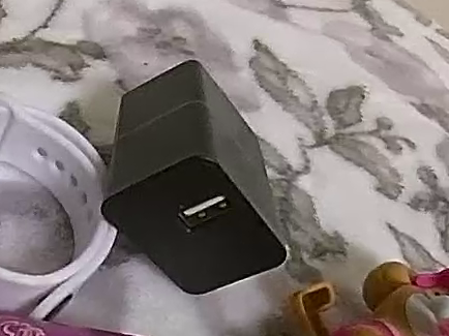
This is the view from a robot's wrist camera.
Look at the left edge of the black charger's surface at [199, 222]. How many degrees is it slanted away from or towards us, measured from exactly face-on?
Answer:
towards by 4 degrees
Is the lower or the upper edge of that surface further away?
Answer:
lower
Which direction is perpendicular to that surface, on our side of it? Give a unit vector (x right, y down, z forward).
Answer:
[0.08, 0.60, -0.80]
